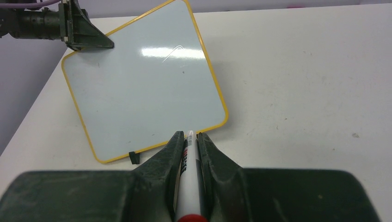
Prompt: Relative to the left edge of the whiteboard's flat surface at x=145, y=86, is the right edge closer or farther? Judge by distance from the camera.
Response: closer

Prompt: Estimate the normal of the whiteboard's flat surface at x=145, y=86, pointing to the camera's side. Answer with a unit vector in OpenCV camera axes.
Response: [-0.12, 0.07, -0.99]

